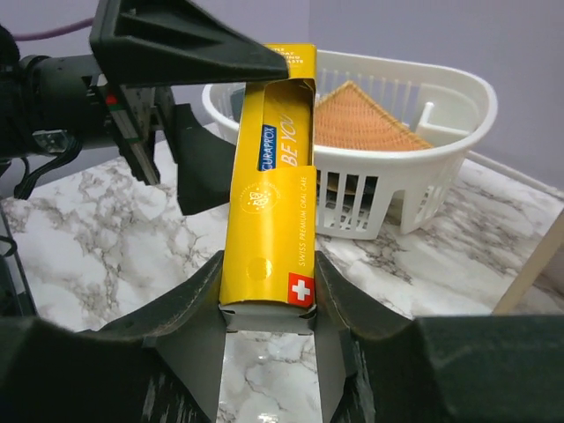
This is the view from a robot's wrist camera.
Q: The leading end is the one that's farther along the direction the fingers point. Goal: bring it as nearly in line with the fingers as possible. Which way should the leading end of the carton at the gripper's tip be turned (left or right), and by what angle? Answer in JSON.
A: {"turn": "left", "degrees": 3}
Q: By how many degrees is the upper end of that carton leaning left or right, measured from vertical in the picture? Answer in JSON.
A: {"direction": "right", "degrees": 5}
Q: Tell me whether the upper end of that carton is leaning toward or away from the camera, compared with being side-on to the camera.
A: away
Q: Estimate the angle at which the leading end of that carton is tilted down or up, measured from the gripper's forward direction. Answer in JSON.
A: {"direction": "up", "degrees": 5}
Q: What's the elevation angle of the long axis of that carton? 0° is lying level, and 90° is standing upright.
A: 13 degrees
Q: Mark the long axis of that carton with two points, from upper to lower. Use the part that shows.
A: (286, 42) and (261, 331)
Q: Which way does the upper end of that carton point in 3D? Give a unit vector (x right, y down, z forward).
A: x=0.05, y=-0.81, z=0.59
